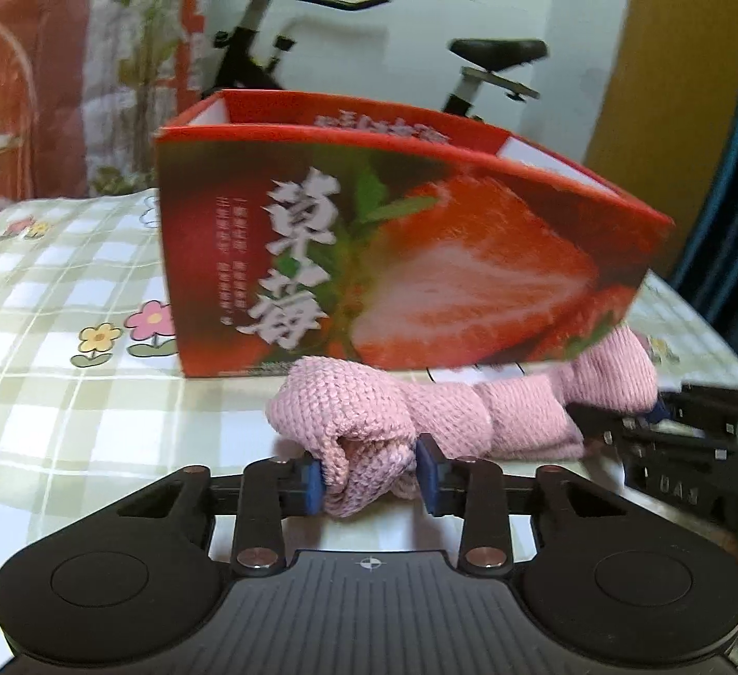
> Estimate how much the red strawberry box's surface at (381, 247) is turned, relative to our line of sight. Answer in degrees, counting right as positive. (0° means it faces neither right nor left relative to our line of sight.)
16
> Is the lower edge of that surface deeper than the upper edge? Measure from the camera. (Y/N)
Y
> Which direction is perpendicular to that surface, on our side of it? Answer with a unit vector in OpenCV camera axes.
(0.23, 0.64, -0.73)
